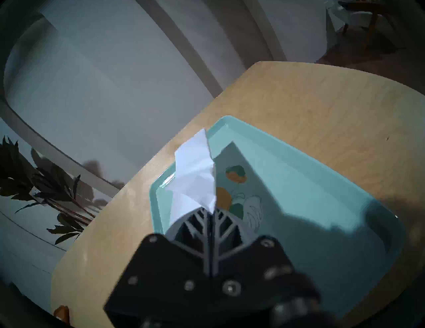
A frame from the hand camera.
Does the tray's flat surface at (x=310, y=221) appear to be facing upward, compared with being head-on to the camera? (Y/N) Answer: Y
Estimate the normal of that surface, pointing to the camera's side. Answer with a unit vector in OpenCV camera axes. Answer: x=-0.55, y=-0.55, z=-0.63
